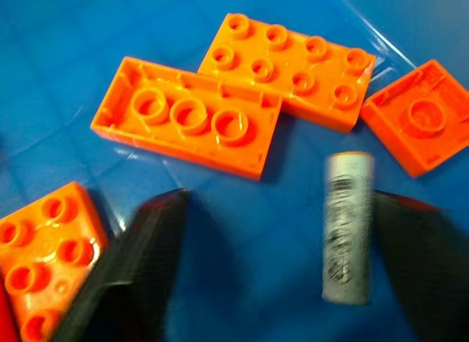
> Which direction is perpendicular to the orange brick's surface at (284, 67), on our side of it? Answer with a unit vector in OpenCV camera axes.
[0.01, -0.31, -0.95]
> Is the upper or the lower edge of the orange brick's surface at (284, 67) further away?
upper
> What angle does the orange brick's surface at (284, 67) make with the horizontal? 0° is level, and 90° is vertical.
2 deg
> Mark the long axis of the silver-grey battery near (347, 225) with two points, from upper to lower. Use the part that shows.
(349, 152) and (343, 304)
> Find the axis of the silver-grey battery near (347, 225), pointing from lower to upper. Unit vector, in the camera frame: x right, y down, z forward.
[0.12, -0.96, 0.25]
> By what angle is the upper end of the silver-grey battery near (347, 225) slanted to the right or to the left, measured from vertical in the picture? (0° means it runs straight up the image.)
2 deg right
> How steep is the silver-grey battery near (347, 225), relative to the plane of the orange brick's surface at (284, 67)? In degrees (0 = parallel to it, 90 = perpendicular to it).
4 deg
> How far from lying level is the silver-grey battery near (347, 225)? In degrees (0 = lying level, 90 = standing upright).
5 deg
